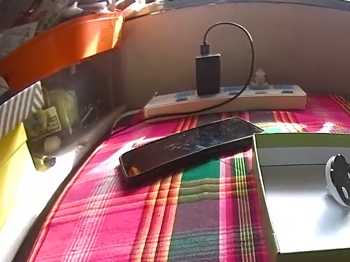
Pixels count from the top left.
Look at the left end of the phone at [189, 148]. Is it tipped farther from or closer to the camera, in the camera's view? Closer
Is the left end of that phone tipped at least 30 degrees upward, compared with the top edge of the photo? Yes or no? No
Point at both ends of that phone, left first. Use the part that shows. [119, 174] and [262, 128]
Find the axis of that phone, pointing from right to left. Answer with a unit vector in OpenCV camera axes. x=-0.94, y=0.25, z=-0.23
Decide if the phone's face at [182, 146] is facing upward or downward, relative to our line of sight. Up
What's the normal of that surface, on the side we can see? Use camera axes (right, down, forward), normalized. x=-0.17, y=-0.93, z=-0.34
